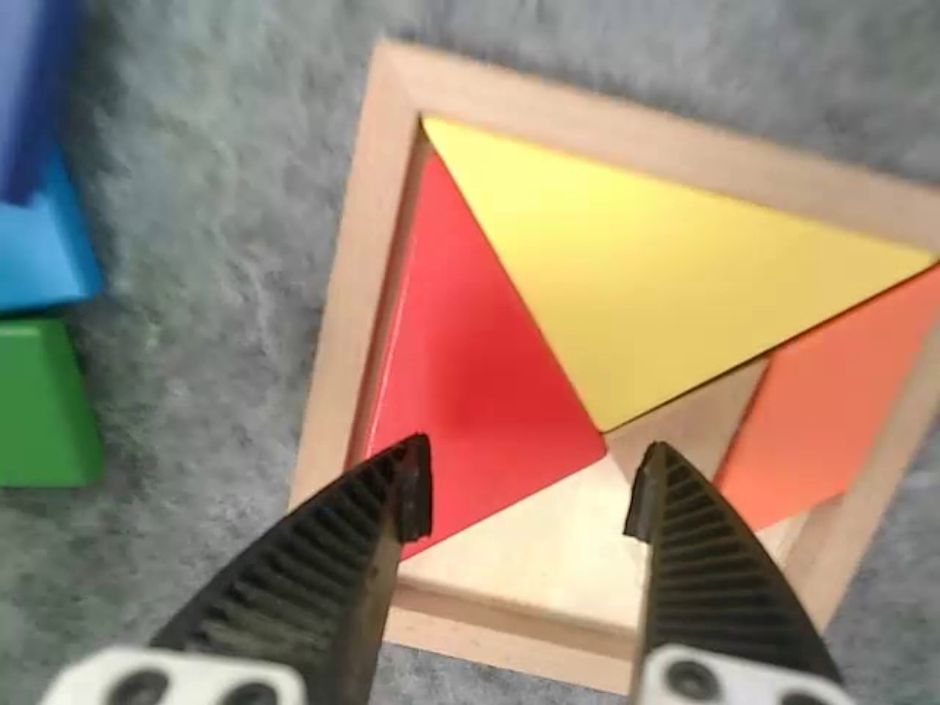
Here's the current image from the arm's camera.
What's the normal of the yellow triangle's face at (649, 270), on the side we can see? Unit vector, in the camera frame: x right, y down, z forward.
x=-0.11, y=0.25, z=-0.96
